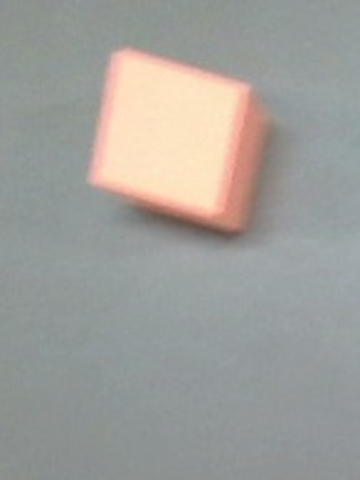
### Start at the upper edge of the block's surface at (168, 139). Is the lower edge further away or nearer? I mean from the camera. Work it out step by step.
Normal (right, down, forward): x=-0.22, y=-0.11, z=-0.97
Result: Nearer.

